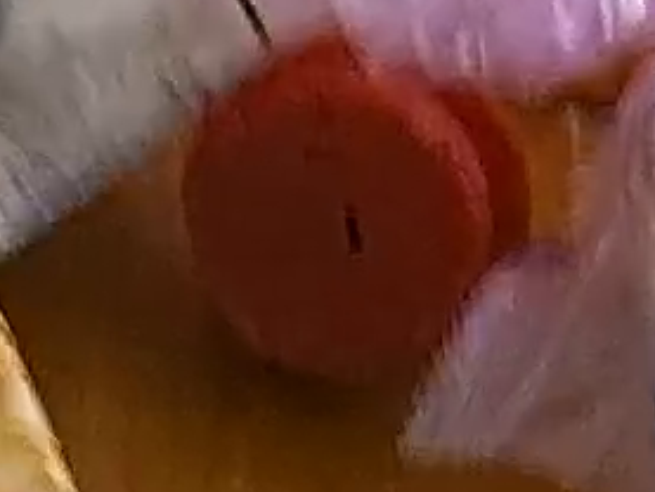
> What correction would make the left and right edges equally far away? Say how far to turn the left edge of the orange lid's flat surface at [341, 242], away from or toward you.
turn it toward me by 4°
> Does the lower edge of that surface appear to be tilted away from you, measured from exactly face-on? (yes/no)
yes
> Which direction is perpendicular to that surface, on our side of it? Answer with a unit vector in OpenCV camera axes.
x=-0.09, y=0.19, z=-0.98
